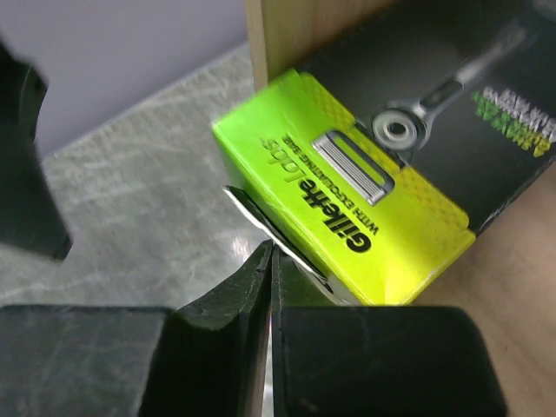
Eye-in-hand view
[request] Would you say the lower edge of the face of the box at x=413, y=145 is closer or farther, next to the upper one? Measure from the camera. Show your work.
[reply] Normal (right, down, forward): x=-0.04, y=-0.37, z=-0.93
Result: Closer
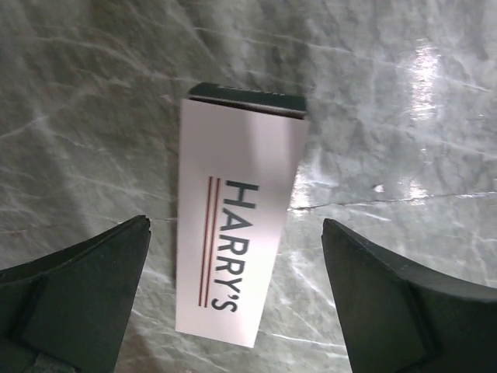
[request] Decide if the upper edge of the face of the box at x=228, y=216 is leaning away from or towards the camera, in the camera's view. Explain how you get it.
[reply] Normal (right, down, forward): x=-0.12, y=0.48, z=-0.87
Result: Towards the camera
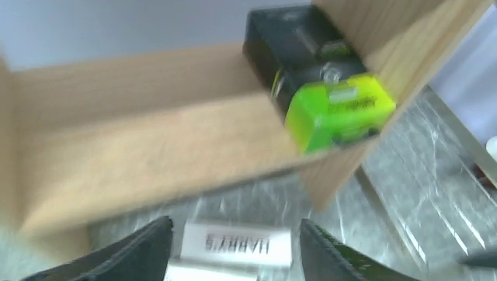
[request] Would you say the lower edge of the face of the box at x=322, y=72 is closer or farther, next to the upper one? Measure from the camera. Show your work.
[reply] Normal (right, down, forward): x=0.13, y=-0.61, z=-0.78
Result: Closer
